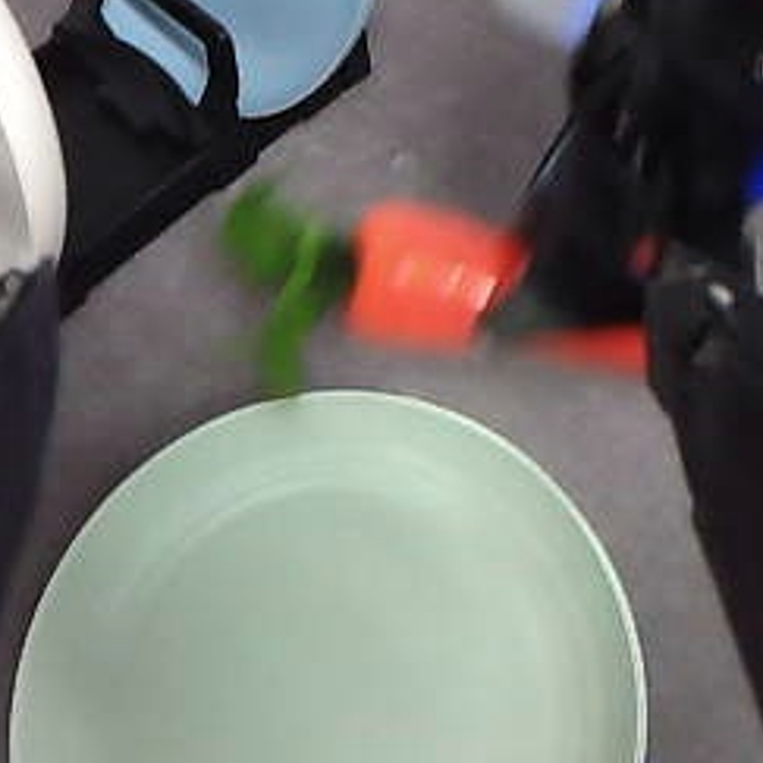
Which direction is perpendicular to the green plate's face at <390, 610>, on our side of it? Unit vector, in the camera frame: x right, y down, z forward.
x=-0.08, y=-0.46, z=-0.88
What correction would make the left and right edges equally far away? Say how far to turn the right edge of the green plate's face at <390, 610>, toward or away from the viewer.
turn it 4° away from the viewer
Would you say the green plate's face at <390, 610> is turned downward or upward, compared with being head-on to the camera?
upward
